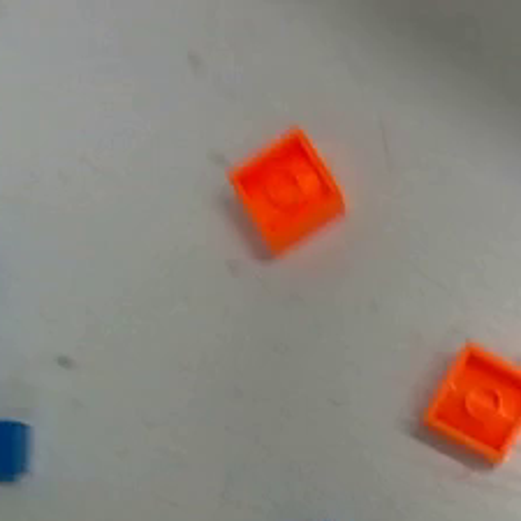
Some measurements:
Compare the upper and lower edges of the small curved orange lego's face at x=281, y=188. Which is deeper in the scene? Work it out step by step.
Normal (right, down, forward): [-0.13, -0.27, -0.95]
Result: upper

